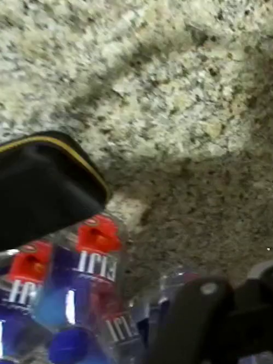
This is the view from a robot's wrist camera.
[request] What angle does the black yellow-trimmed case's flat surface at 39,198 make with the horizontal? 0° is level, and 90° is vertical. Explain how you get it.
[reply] Normal (right, down, forward): x=-0.01, y=0.59, z=-0.81
Up: x=-0.04, y=0.58, z=-0.81
Result: 2°
